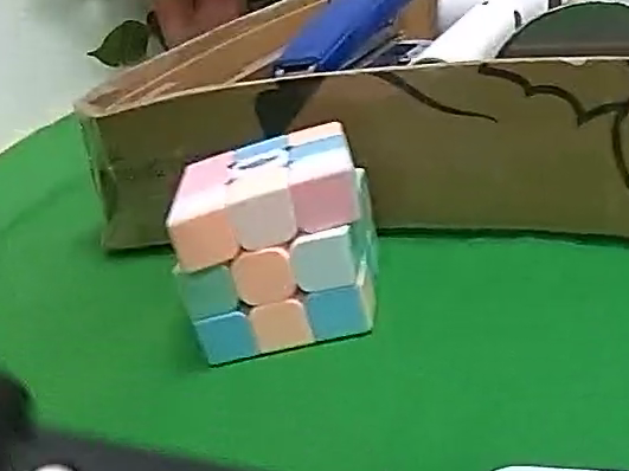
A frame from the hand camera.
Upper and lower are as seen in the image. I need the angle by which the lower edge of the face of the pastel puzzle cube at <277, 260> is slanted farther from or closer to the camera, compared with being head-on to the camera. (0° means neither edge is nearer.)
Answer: farther from the camera by 29 deg
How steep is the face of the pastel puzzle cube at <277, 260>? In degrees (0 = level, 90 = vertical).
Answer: 87 deg
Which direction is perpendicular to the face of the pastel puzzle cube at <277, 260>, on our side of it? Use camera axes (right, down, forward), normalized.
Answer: [-0.05, 0.45, -0.89]
